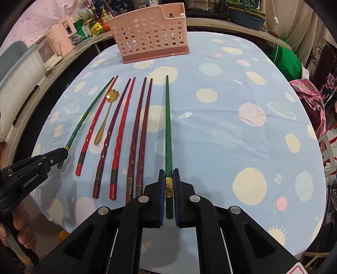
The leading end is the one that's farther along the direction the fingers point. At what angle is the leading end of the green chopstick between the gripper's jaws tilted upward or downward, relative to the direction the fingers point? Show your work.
Ends: upper [167, 75]; lower [170, 219]
Axis, lower to upper (right, down, forward): x=-0.02, y=-0.77, z=0.64
Fingers: x=0.00, y=-0.22, z=0.98
Result: up by 38 degrees
